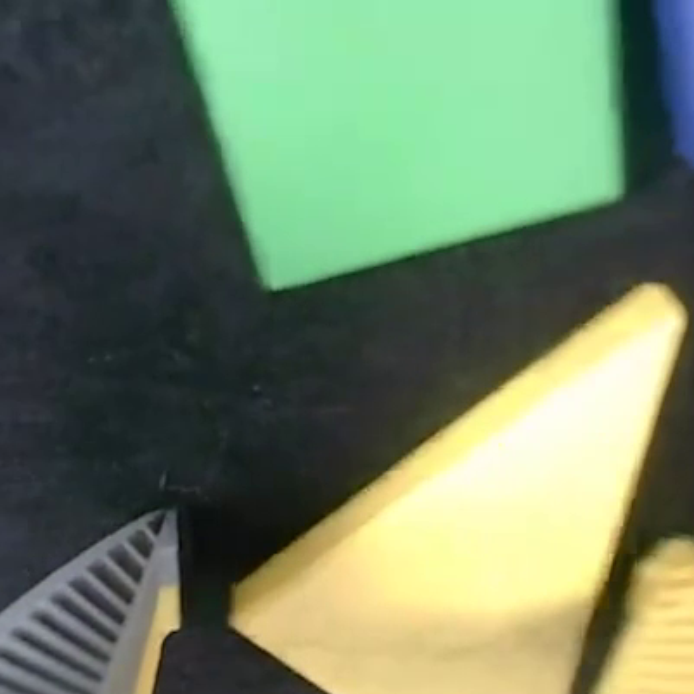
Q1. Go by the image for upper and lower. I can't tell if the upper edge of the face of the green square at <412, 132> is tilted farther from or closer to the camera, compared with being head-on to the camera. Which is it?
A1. closer

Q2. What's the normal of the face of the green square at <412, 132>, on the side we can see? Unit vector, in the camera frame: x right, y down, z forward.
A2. [0.01, 0.43, -0.90]

